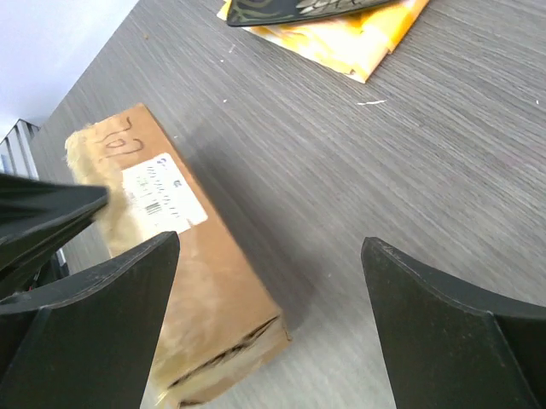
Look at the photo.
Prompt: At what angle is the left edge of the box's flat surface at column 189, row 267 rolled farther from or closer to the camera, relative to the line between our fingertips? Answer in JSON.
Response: {"direction": "closer", "degrees": 2}

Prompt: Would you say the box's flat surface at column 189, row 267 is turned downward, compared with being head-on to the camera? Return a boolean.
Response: false

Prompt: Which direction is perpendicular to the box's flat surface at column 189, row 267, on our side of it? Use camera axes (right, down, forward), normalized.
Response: (0.04, -0.40, -0.92)

